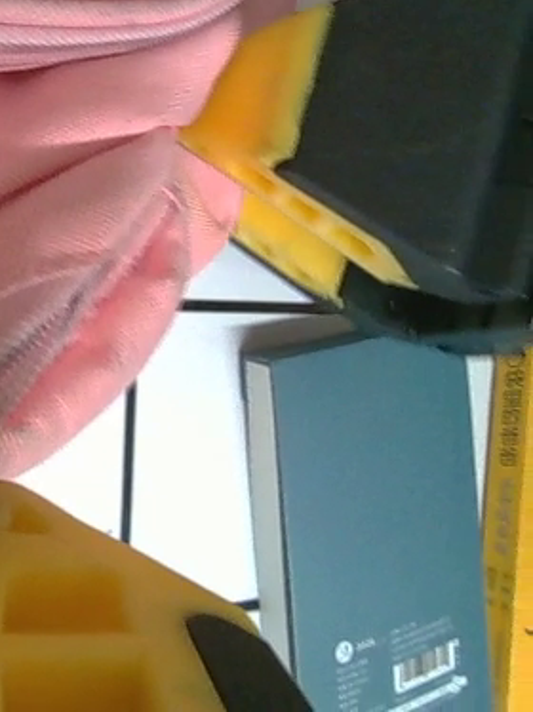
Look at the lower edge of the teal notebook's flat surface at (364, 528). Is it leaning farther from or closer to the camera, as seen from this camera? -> farther
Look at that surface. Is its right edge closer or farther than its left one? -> farther
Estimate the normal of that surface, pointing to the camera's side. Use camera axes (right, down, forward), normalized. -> [0.70, 0.10, -0.71]
